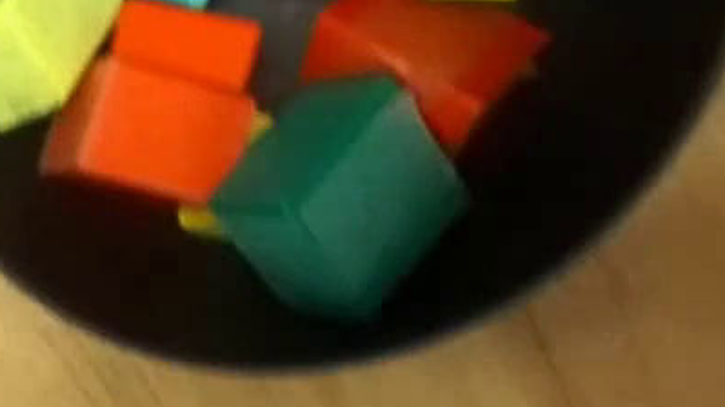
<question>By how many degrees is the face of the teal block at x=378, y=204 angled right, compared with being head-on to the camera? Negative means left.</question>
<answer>45</answer>
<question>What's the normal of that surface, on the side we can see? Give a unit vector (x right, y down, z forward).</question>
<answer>x=0.69, y=0.10, z=-0.71</answer>
